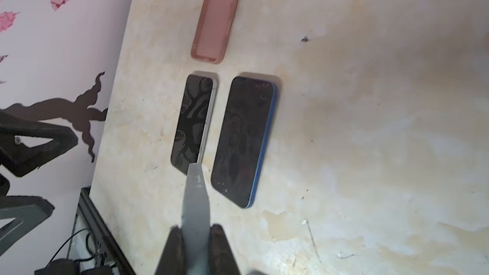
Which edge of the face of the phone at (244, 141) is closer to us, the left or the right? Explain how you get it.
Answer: Normal (right, down, forward): [-0.64, -0.05, -0.76]
Result: right
